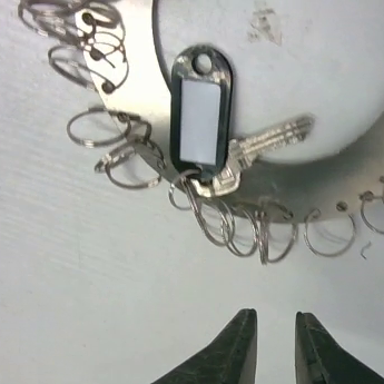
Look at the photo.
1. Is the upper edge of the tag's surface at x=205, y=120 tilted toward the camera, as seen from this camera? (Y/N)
Y
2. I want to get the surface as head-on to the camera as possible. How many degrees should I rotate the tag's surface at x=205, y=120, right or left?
turn it right by 12°
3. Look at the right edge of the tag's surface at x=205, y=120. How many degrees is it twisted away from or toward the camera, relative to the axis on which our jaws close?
toward the camera by 3°
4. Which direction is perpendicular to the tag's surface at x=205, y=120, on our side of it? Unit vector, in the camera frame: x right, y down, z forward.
[-0.24, 0.33, -0.91]
